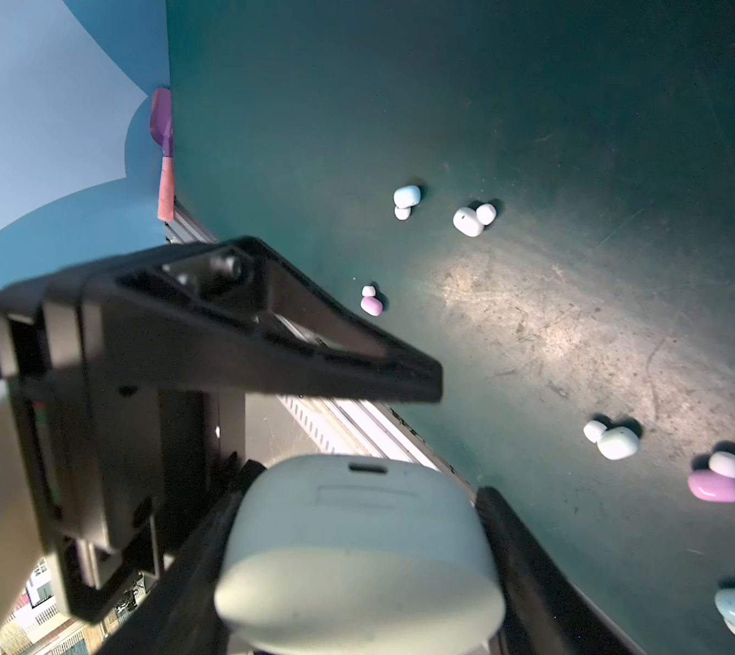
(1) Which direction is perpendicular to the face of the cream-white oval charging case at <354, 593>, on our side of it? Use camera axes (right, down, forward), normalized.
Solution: (0.06, 0.39, -0.92)
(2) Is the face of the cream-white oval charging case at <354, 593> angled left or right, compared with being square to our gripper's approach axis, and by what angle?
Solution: right by 1 degree
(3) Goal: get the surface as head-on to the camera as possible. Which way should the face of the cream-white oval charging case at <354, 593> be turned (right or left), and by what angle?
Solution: turn it left by 2 degrees
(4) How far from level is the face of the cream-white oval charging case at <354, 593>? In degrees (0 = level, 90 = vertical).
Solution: 46 degrees
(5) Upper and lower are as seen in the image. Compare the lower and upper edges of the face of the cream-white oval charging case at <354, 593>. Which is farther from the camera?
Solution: lower
